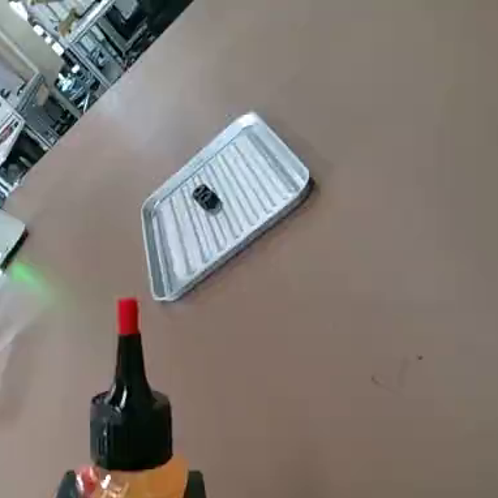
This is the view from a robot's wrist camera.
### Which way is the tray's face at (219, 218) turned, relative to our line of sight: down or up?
Up

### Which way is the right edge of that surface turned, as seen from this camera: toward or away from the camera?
Toward

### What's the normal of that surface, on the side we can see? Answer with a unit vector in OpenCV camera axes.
[-0.58, -0.63, -0.52]

